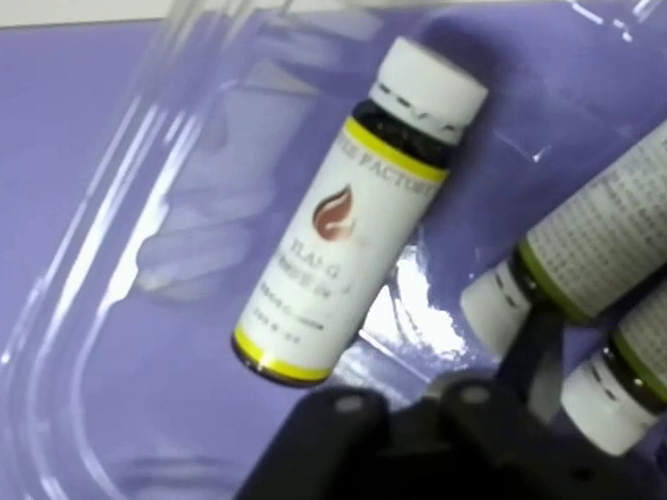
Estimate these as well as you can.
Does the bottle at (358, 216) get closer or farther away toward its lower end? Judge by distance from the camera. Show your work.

Ends: lower (274, 381); upper (440, 56)
Axis, upper to lower (right, down, forward): [-0.41, 0.85, 0.33]
Result: farther away

